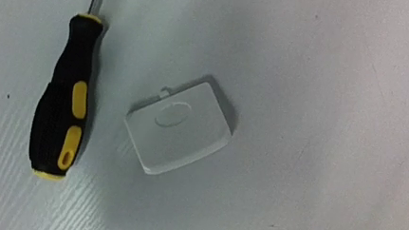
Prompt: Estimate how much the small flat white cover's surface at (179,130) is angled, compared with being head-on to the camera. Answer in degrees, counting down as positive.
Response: -2

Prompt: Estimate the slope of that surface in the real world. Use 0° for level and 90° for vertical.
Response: 6 degrees

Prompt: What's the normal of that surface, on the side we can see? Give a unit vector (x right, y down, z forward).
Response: x=0.09, y=-0.09, z=-0.99

